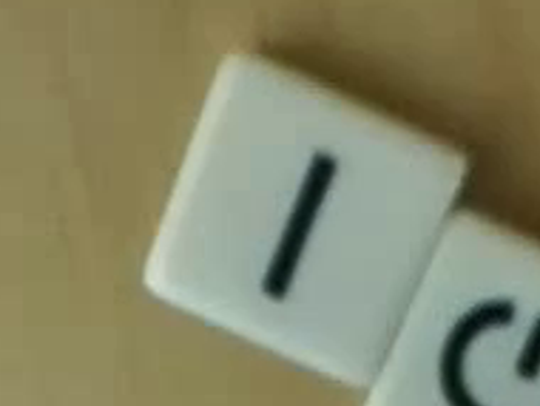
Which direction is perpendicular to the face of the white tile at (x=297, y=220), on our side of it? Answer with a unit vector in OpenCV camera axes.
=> [-0.13, 0.13, -0.98]
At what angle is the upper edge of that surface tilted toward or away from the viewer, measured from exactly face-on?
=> 8° toward the viewer.
